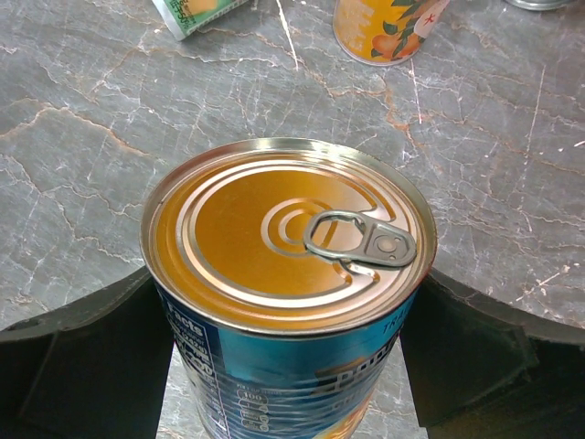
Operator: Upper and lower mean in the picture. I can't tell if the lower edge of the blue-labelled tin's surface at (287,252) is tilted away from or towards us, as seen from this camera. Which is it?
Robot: towards
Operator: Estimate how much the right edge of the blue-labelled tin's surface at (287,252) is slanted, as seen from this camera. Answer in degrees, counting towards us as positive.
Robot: -2
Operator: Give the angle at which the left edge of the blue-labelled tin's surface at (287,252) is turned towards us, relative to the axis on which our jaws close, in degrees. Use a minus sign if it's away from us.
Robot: 2
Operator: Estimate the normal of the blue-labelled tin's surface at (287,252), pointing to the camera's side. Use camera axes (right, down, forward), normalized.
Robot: (0.04, -0.66, -0.75)
